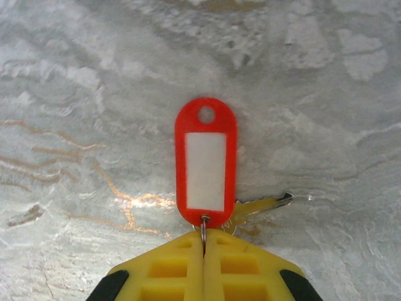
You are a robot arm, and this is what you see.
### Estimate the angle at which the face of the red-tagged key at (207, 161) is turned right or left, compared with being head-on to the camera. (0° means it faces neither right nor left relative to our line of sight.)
Left by 7°.

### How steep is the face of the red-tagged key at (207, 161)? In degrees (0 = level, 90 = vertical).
4°.

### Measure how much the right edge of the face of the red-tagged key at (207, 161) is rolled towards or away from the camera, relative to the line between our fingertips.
Towards the camera by 9°.

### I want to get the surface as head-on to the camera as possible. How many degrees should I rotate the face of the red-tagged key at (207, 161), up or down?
Turn it up by 16°.

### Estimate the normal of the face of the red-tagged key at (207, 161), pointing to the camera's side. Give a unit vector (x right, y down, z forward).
x=-0.15, y=0.23, z=-0.96

